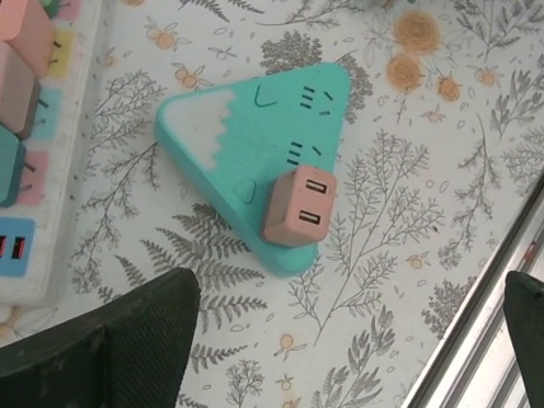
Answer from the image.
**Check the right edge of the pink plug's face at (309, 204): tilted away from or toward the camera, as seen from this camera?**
Away.

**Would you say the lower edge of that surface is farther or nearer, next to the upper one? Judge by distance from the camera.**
Nearer.

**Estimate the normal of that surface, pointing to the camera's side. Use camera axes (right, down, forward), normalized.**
[0.34, -0.18, -0.92]

